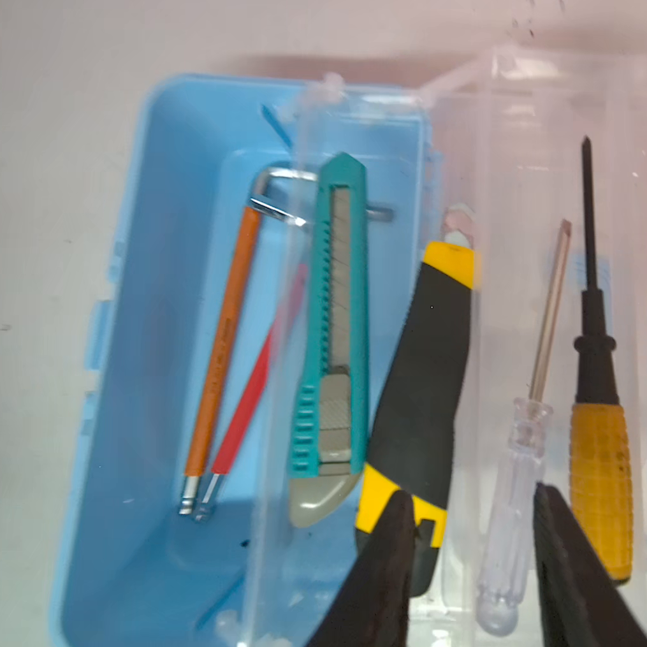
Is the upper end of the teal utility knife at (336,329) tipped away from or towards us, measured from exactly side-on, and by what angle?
7 degrees away.
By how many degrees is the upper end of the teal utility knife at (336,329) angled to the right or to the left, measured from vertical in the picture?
2 degrees right.
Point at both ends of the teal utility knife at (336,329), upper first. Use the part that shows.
(344,153) and (328,525)
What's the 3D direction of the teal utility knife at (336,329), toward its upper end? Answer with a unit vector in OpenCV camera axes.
x=0.03, y=-0.99, z=0.12
